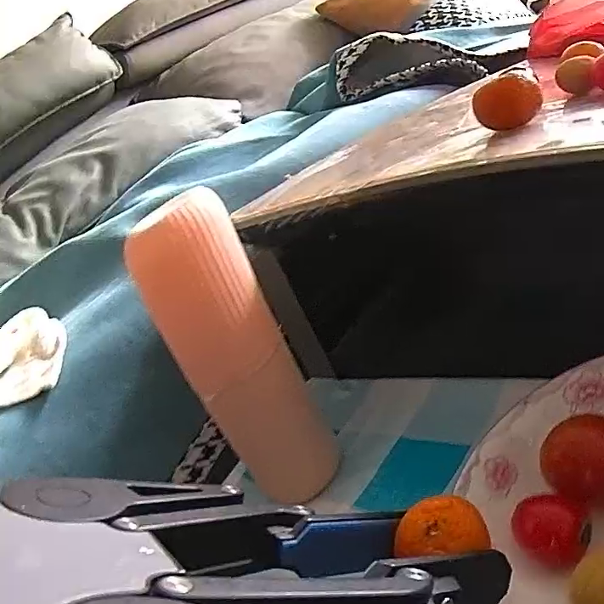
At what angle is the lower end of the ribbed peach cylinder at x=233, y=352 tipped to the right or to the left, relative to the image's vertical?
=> 26 degrees right
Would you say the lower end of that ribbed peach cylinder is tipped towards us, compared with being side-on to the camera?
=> No
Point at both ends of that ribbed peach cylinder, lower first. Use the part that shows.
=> x=312, y=498 and x=170, y=200
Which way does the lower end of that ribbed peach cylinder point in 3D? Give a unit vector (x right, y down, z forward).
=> [0.38, 0.86, 0.35]
